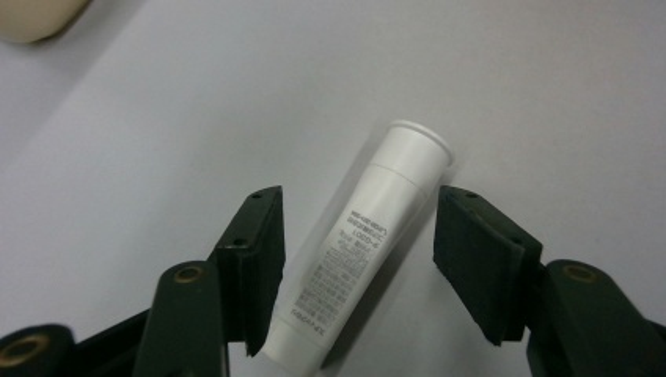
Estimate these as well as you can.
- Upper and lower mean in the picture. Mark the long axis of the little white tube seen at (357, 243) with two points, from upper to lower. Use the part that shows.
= (427, 129) and (281, 365)
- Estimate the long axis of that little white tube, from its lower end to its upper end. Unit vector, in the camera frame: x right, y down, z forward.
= [0.54, -0.83, 0.15]
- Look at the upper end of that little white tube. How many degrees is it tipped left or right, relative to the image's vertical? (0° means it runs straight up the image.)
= right by 32 degrees
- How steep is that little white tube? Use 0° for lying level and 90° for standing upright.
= 3 degrees
